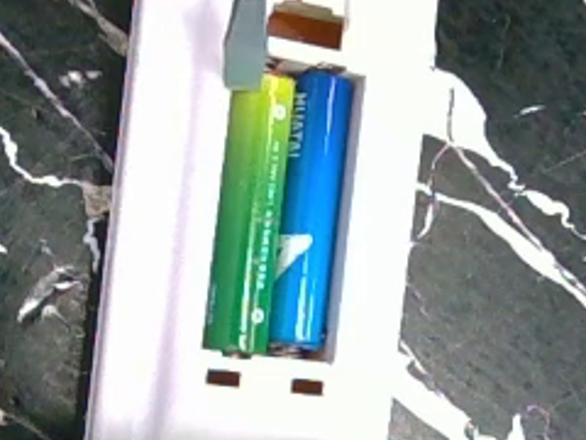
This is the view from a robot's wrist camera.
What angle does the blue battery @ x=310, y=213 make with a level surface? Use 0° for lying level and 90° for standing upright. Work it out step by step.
Ends: upper x=327, y=72; lower x=293, y=349
Axis, lower to upper (right, down, forward): [0.12, -0.99, 0.13]
Up: [0.33, -0.11, -0.94]
Result: 2 deg
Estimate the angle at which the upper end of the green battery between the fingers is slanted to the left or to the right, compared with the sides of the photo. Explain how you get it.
Ends: upper x=264, y=74; lower x=234, y=352
Result: 6 deg to the right
